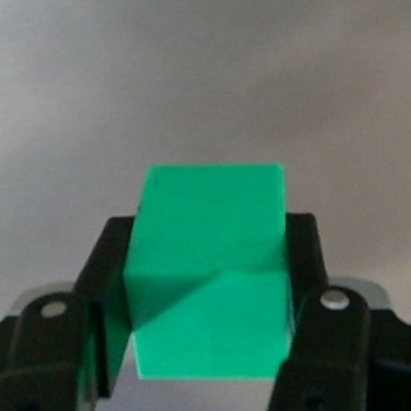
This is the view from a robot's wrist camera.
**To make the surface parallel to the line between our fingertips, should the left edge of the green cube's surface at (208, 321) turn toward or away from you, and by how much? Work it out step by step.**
Normal (right, down, forward): [-0.09, 0.63, -0.78]
Line between the fingertips: [1.00, 0.00, -0.07]
Result: Turn it 2° toward me

